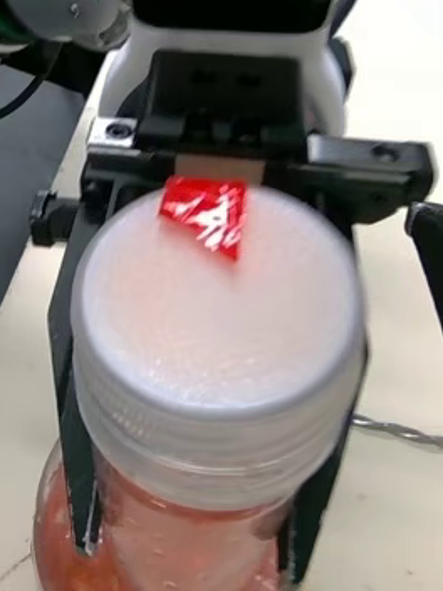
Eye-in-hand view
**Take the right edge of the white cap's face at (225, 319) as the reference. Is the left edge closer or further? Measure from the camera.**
closer

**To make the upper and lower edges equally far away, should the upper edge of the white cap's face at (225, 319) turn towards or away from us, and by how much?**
turn it 35 deg towards us

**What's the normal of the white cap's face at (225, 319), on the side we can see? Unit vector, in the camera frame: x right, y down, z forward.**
(0.11, -0.60, -0.79)

